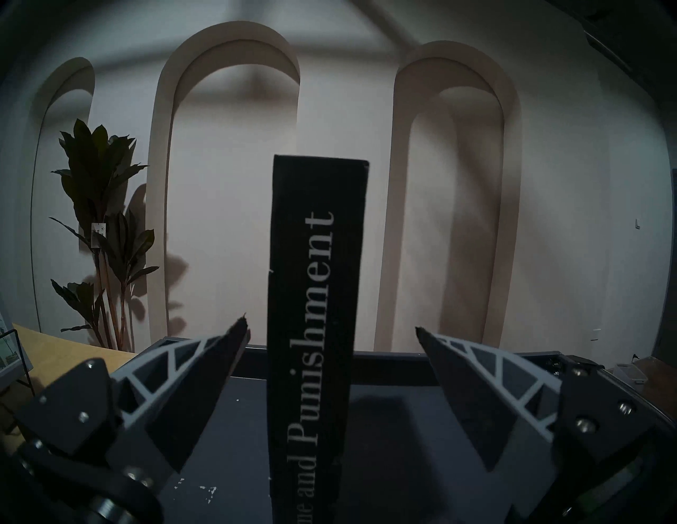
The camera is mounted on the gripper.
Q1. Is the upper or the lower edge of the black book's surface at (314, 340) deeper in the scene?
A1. Lower

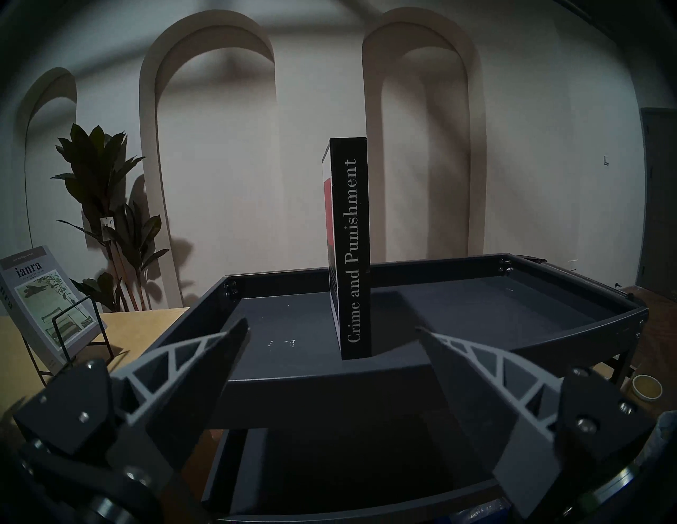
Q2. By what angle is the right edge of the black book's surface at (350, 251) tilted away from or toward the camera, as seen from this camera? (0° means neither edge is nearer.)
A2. Away by 6 deg

